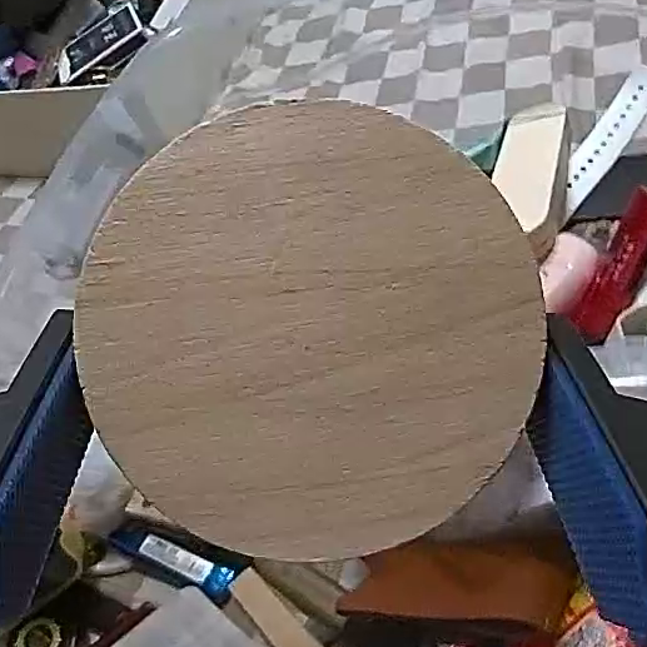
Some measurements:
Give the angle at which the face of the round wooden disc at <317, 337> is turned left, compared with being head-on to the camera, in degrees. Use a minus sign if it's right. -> 3
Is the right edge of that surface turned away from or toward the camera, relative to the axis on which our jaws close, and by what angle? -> Toward by 4°.
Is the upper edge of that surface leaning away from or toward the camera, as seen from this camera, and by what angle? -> Away by 1°.
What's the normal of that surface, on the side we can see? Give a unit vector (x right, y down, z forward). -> (-0.05, -0.04, -1.00)
